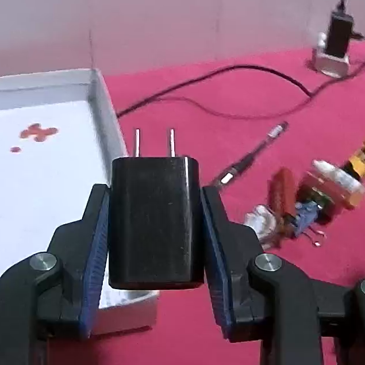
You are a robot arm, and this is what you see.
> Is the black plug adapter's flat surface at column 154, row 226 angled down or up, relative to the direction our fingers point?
up
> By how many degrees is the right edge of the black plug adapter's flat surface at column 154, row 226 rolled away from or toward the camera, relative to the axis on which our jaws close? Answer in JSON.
{"direction": "toward", "degrees": 4}
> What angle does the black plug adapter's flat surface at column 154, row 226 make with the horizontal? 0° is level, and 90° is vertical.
32°
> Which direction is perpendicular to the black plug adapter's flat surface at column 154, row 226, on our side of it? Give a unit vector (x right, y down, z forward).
x=0.02, y=-0.26, z=-0.97
